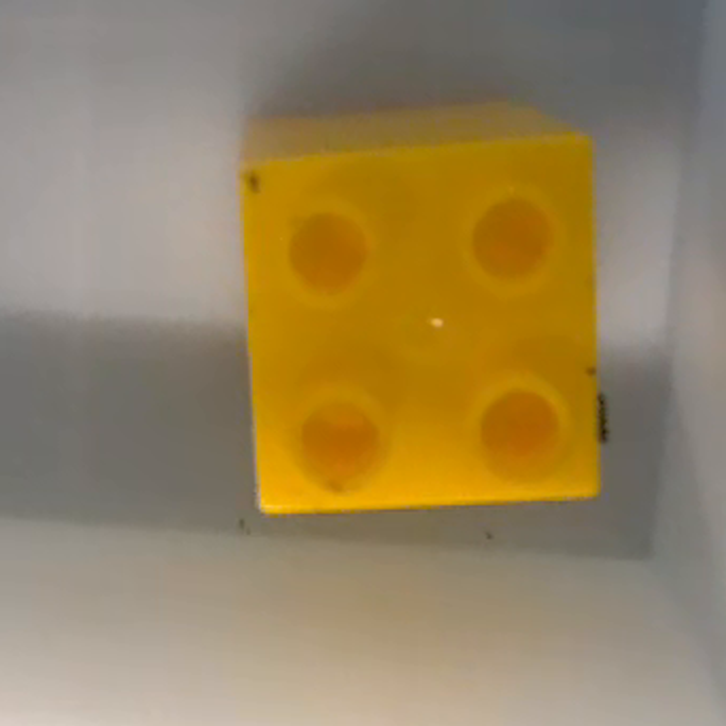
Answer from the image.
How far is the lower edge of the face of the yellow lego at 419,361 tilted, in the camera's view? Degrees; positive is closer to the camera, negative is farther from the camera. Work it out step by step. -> Normal (right, down, forward): x=0.07, y=0.16, z=-0.99
Result: -9
